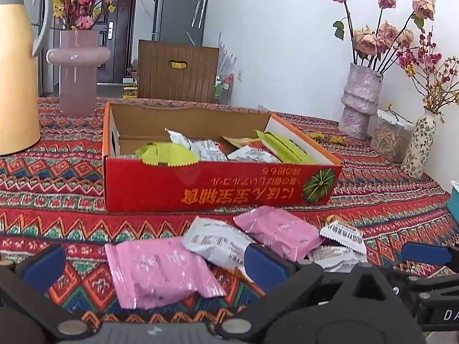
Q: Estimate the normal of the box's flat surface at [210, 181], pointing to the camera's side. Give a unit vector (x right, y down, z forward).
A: [0.35, 0.53, -0.77]
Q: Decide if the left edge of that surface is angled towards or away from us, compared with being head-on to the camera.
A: towards
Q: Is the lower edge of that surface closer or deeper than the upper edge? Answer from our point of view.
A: deeper
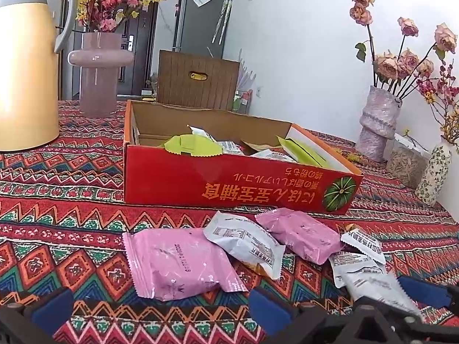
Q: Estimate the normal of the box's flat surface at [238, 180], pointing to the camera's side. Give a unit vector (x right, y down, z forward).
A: [0.28, 0.51, -0.81]
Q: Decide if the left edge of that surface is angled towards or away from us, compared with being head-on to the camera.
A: towards
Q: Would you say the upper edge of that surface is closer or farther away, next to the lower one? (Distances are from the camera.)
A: closer
